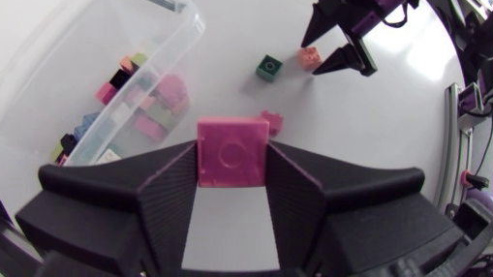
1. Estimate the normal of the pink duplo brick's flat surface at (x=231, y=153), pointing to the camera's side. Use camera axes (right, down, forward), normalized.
[0.07, 0.27, -0.96]
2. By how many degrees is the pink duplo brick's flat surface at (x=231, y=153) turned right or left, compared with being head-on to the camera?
0°
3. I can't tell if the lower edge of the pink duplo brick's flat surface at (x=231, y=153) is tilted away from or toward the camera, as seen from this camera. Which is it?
away
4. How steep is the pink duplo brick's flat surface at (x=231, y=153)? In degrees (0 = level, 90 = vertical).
30°
